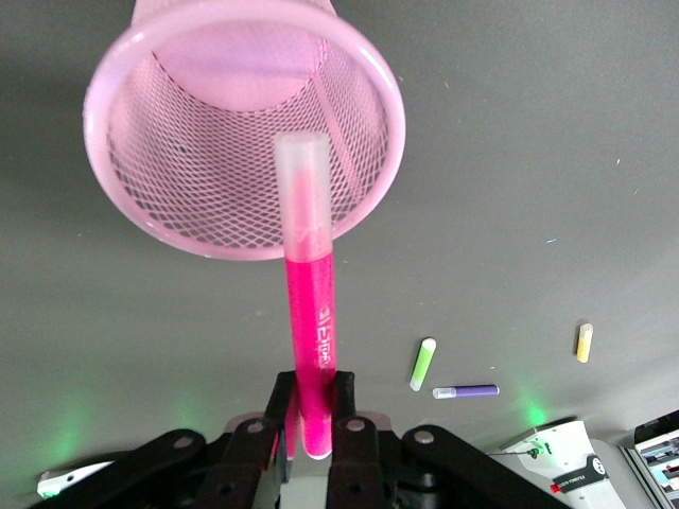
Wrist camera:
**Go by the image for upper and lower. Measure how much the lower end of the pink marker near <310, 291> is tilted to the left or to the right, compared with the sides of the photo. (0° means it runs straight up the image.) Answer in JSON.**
{"direction": "right", "degrees": 3}

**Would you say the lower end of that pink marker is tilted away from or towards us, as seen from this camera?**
away

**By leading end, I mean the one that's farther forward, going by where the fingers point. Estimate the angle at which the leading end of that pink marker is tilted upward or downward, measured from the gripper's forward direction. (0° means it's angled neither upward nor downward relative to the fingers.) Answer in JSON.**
{"direction": "down", "degrees": 67}

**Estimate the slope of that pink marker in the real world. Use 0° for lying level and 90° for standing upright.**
23 deg

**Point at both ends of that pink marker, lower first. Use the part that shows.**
<319, 458> and <302, 132>

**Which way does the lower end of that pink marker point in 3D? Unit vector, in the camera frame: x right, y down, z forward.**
x=0.01, y=0.89, z=0.45

